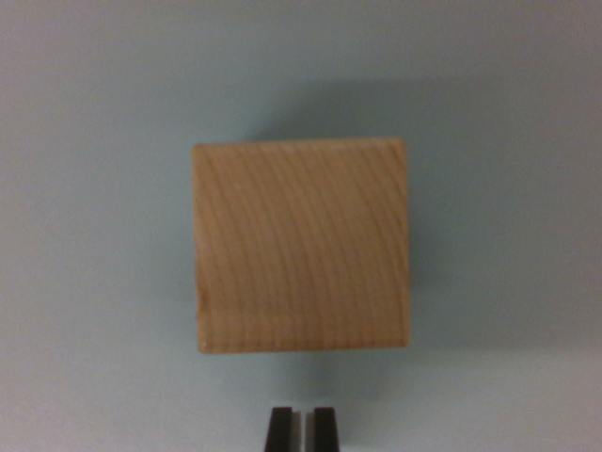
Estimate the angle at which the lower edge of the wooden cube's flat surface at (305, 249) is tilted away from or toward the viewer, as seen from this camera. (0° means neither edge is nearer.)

Away by 3 deg

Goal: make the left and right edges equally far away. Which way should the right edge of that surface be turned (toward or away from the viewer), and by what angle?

Turn it toward the viewer by 1 deg

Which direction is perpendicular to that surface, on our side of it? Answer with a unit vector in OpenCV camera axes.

(0.02, 0.02, -1.00)

